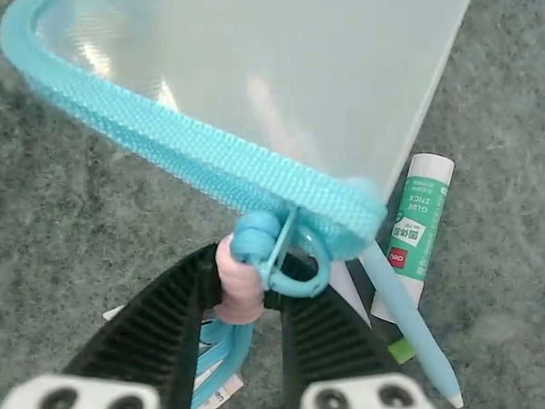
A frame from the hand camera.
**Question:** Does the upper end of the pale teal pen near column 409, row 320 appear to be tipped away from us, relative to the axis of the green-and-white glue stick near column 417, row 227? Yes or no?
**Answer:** no

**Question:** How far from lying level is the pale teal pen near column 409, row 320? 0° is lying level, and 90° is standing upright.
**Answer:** 4°

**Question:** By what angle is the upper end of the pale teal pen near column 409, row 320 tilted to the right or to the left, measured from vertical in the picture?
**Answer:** 31° to the left

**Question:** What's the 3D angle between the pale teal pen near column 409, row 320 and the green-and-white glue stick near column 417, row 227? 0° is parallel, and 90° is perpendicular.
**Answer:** 46°

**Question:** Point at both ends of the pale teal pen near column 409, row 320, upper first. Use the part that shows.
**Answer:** column 365, row 247 and column 462, row 406

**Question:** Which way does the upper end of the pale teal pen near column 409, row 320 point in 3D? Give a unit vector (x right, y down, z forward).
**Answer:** (-0.51, -0.86, 0.03)

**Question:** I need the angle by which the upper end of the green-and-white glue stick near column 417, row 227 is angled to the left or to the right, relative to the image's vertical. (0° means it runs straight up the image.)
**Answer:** 12° to the right

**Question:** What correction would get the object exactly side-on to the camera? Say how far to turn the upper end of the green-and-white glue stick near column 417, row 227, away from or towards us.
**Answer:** turn it 7° towards us

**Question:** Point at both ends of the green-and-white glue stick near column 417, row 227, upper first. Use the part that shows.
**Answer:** column 433, row 154 and column 401, row 300

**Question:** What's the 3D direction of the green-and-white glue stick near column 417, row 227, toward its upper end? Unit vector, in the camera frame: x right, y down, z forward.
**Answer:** (0.25, -0.96, 0.09)

